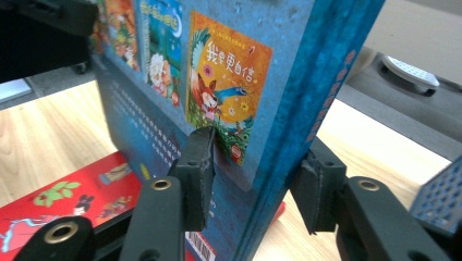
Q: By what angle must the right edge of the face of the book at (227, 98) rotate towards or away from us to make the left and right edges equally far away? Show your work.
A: Normal (right, down, forward): [-0.76, 0.27, -0.59]
Result: Turn it 51 degrees away from us
